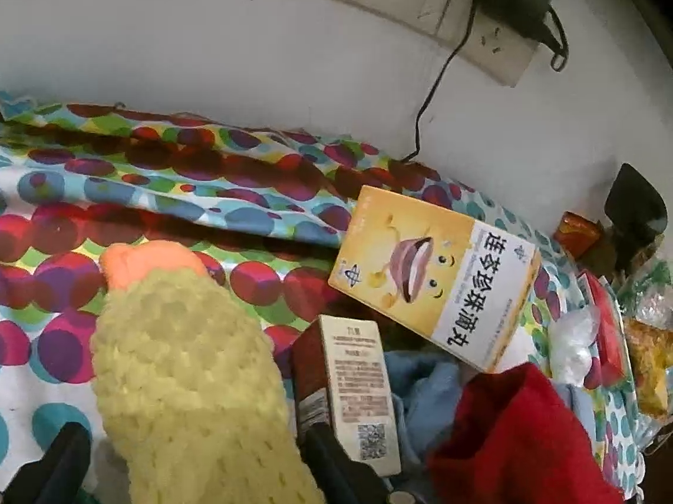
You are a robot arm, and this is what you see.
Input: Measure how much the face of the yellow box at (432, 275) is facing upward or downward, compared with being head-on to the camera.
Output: 13 deg up
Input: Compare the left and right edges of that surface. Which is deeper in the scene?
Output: Left
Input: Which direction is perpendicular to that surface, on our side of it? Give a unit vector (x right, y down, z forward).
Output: (-0.52, -0.25, -0.82)
